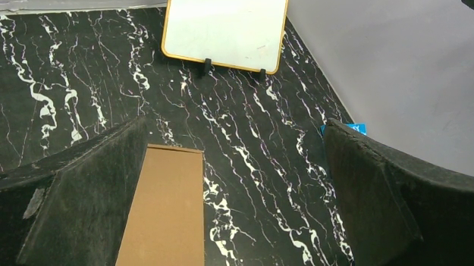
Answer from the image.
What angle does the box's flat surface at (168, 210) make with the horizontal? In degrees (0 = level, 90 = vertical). 0°
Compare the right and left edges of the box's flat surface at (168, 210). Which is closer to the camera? left
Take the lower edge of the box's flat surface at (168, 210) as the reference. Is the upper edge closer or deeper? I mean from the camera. deeper
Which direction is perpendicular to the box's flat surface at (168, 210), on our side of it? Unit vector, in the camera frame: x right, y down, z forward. (0.47, -0.37, -0.80)
